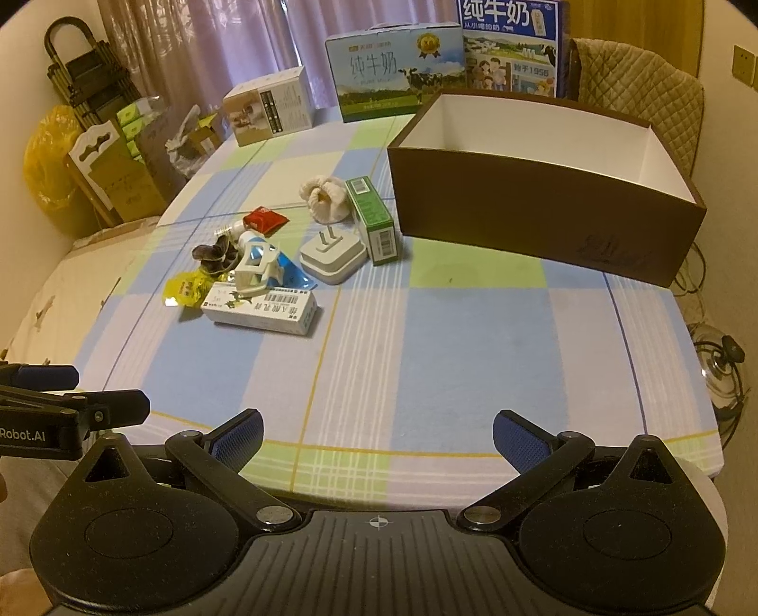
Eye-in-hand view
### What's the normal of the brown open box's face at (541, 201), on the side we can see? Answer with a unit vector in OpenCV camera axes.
[-0.36, 0.75, -0.55]

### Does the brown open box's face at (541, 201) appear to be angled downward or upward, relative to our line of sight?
downward

